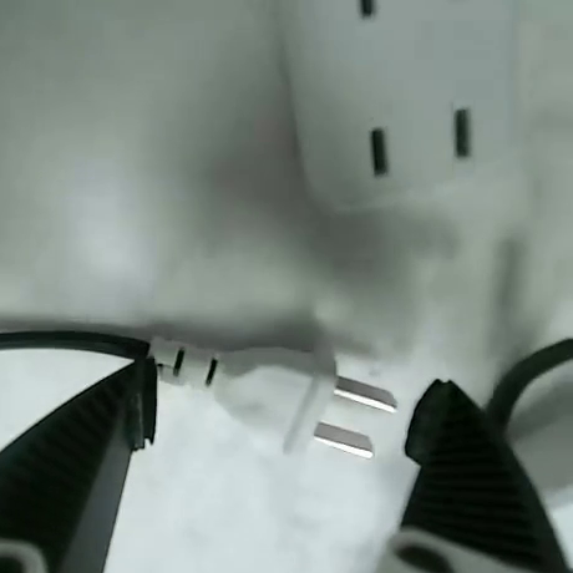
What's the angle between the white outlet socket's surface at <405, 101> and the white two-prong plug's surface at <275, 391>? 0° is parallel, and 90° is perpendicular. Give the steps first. Normal (right, down, forward): (0.27, 0.47, -0.84)
Other normal: (0.28, 0.45, -0.85)
Result: 1°
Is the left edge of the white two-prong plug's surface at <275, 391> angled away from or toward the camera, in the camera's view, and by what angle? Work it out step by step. Normal (right, down, forward): (0.28, 0.45, -0.85)
Result: 18° toward the camera
